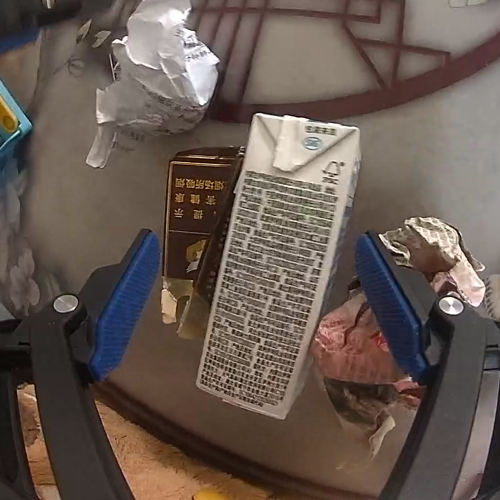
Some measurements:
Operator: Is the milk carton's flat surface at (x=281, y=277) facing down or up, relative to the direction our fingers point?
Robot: up
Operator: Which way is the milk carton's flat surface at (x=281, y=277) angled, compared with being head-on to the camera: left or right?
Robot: left
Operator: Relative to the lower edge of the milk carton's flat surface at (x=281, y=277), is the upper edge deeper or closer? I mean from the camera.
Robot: closer
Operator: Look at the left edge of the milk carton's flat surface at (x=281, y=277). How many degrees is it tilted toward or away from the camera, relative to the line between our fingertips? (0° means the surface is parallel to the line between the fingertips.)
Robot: 18 degrees away
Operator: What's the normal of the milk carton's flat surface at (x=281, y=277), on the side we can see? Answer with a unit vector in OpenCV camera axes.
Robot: [-0.33, 0.09, -0.94]
